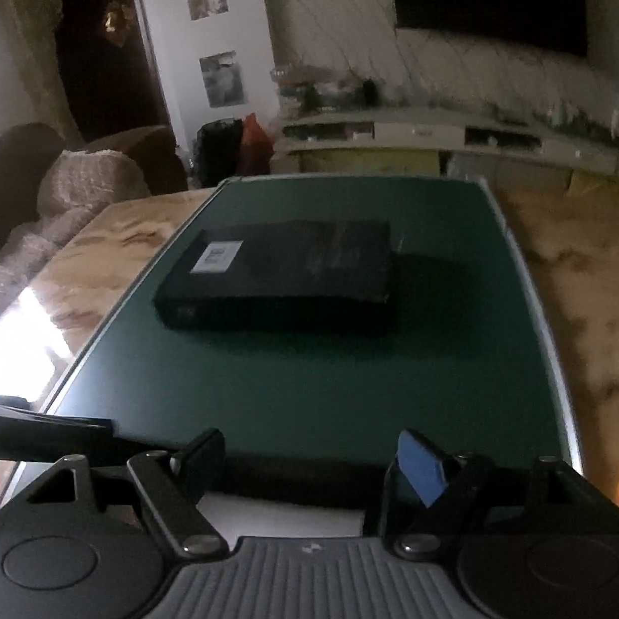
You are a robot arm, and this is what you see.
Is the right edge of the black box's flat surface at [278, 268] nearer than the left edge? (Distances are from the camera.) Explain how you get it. Normal (right, down, forward): (-0.12, -0.75, -0.65)
Result: Yep
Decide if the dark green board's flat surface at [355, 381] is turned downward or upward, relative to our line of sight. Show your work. Normal (right, down, forward): (-0.12, -0.75, -0.65)
Result: Upward
